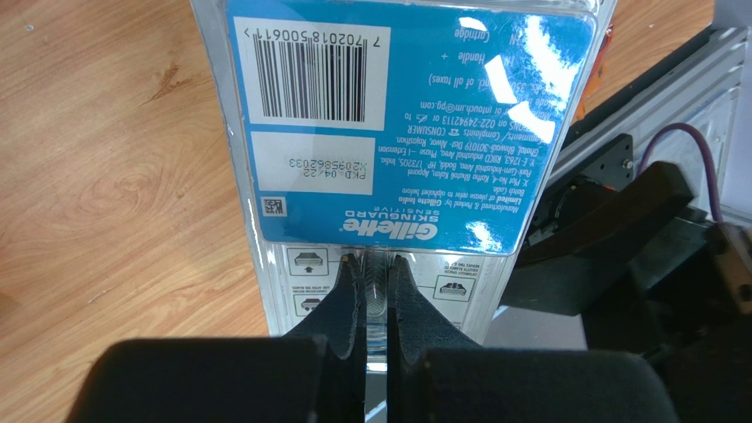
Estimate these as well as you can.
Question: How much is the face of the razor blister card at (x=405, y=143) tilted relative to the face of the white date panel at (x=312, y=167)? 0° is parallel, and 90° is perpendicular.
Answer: 0°

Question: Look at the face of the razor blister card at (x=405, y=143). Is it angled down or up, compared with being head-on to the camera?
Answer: Down

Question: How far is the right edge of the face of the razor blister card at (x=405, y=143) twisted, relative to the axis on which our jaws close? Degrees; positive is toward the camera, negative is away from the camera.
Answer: -1

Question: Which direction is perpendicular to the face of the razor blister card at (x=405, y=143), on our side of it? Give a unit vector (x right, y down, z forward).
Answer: (-0.01, 0.59, -0.80)

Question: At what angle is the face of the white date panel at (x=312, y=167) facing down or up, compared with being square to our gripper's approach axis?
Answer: 13° up

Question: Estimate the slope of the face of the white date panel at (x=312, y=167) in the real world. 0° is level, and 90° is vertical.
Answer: 29°

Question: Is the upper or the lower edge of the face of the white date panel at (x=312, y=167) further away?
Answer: Lower

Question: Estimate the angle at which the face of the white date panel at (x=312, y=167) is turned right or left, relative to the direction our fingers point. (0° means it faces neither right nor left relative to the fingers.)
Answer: 0°

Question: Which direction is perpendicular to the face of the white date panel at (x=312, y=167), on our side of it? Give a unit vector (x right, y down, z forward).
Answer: (-0.01, 0.60, -0.80)

